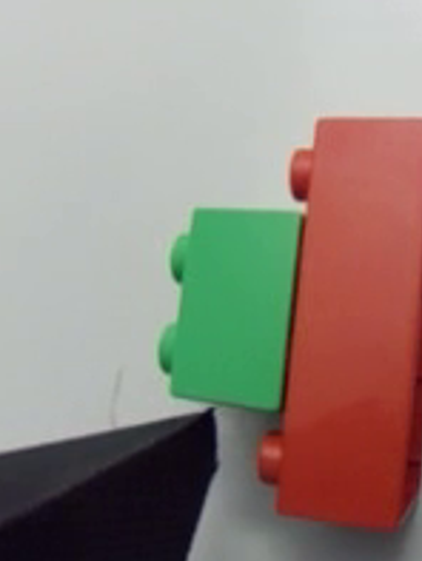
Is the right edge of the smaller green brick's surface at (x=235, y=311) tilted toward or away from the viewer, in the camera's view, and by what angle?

Toward the viewer by 22°

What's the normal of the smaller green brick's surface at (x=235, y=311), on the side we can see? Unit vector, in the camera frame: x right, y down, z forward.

x=-0.41, y=-0.15, z=-0.90

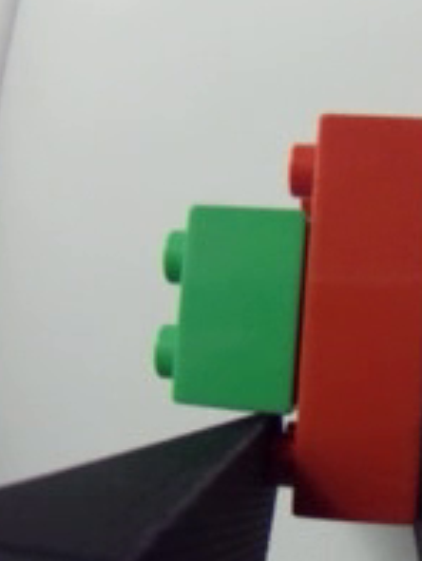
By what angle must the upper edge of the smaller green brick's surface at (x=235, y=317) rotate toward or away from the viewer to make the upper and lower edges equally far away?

Turn it toward the viewer by 3°

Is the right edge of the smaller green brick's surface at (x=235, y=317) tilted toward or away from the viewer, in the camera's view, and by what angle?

Toward the viewer by 17°

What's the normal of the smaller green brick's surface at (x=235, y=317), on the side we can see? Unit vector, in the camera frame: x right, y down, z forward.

x=-0.33, y=-0.11, z=-0.94

